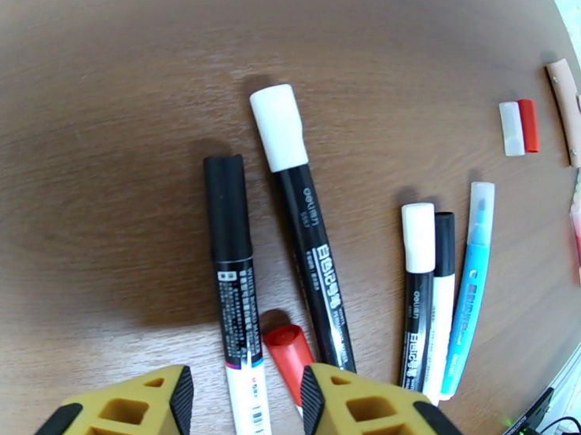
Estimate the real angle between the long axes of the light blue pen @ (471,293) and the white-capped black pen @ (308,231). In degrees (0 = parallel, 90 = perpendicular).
22°
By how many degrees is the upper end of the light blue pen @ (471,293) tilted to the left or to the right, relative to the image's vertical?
10° right
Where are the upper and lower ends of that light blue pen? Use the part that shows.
(482,182) and (442,400)
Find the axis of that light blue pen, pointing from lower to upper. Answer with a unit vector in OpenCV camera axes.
(0.10, -0.99, 0.01)
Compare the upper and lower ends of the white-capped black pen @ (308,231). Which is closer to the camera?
upper
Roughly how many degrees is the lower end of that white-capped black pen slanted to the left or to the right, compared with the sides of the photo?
14° right
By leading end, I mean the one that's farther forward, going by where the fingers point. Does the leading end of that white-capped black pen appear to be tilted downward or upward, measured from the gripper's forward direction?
up
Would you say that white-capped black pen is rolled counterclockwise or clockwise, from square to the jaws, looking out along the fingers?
CCW
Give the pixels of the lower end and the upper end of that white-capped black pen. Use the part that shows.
(339,375) and (269,86)
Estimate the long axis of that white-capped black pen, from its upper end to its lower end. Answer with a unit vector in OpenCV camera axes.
(0.25, 0.96, 0.13)
